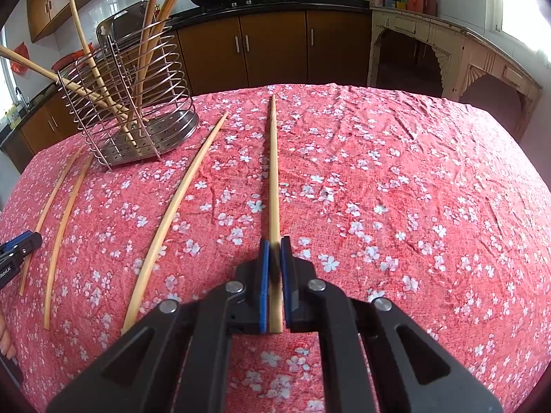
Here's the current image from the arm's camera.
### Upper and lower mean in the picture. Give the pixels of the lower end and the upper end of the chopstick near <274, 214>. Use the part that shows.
<275, 333> and <272, 94>

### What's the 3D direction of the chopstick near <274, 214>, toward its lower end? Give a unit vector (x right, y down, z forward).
(0.01, 0.80, -0.61)

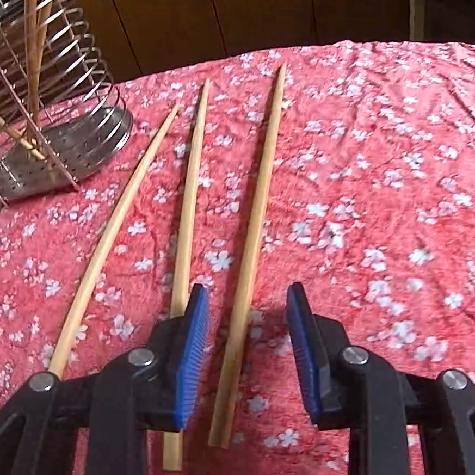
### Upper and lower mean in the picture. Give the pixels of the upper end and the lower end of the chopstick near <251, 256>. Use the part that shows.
<283, 64> and <216, 447>

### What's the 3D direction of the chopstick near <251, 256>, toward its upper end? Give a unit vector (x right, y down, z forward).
(0.17, -0.82, 0.54)

